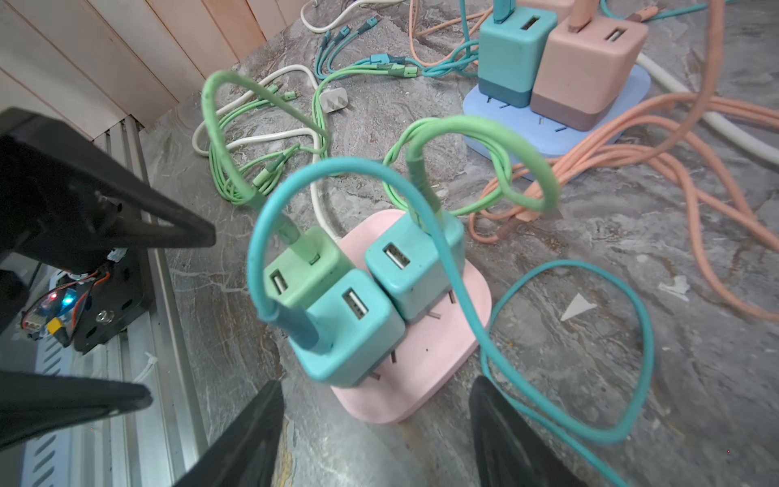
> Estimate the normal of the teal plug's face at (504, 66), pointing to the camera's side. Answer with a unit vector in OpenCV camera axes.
[-0.72, 0.68, -0.14]
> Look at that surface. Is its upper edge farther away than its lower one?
no
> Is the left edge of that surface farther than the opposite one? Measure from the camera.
yes
